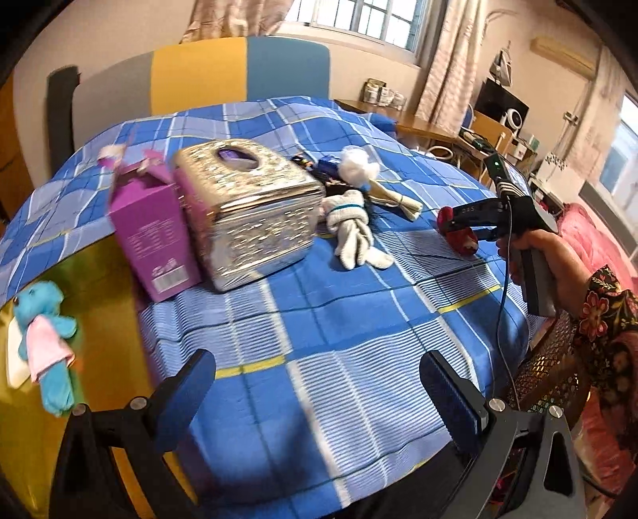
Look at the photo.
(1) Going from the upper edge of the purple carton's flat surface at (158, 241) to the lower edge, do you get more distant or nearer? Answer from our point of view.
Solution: more distant
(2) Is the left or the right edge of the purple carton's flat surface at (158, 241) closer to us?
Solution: the left edge
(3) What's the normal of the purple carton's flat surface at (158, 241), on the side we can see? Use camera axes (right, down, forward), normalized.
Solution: [0.62, 0.59, -0.52]
